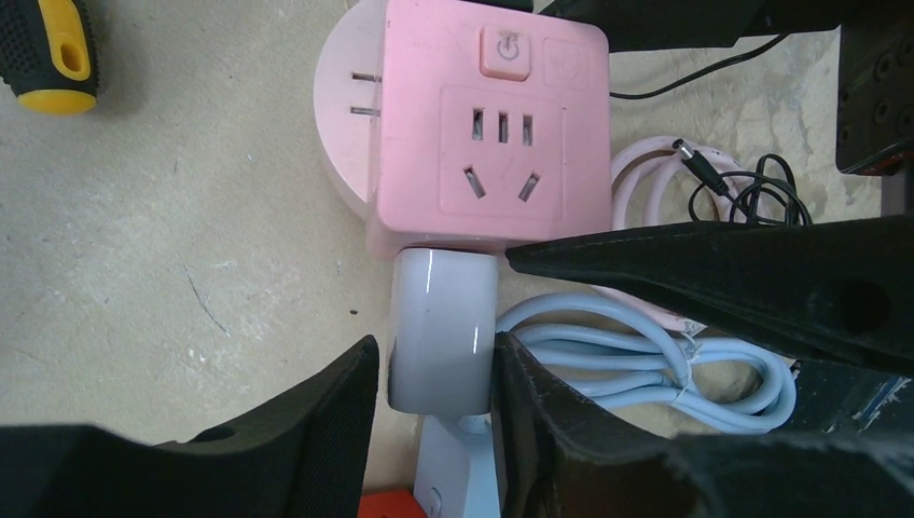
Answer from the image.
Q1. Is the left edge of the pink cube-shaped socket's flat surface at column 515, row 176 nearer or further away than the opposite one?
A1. nearer

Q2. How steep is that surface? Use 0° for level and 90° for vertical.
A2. 11°

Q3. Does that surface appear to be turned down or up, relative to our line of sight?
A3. up

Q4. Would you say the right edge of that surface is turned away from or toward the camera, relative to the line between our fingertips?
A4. away

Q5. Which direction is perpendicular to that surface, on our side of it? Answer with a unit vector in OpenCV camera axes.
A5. [0.20, -0.07, -0.98]

